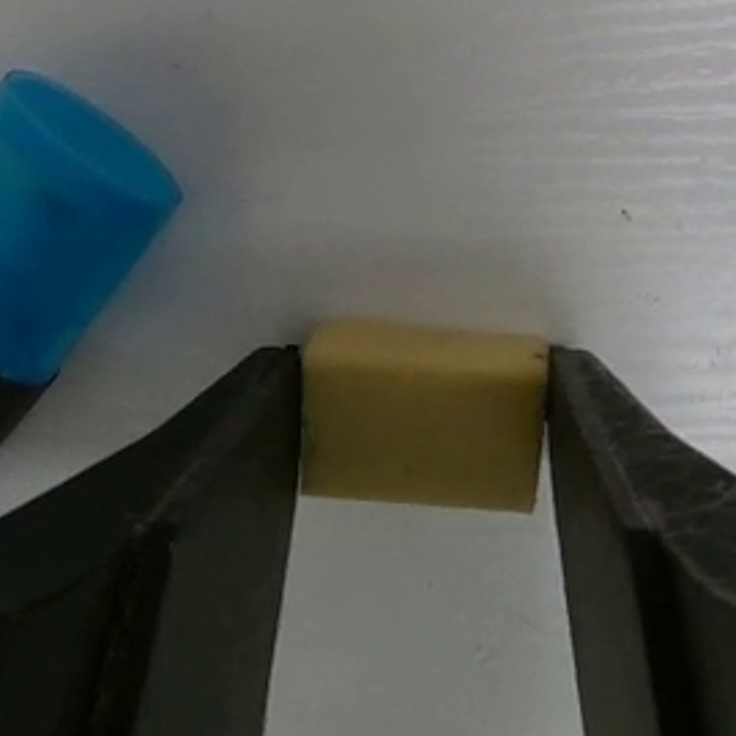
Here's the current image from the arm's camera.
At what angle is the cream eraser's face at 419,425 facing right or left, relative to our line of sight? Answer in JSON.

{"direction": "left", "degrees": 3}

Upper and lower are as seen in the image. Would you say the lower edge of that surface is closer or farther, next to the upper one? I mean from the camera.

Farther.

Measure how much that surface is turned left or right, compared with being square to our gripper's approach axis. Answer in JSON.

{"direction": "left", "degrees": 1}

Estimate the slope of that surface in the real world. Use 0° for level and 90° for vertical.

1°.

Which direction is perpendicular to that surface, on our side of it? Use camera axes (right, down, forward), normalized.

(-0.09, 0.41, -0.91)

